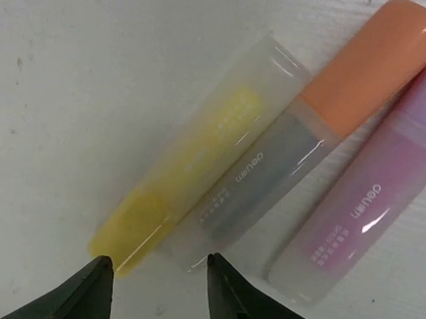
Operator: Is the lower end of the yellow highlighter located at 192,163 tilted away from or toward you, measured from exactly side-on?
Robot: away
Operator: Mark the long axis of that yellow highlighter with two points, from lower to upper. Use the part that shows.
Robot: 101,265 and 289,53
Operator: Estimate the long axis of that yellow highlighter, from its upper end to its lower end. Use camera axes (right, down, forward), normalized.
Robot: [-0.66, 0.73, 0.15]
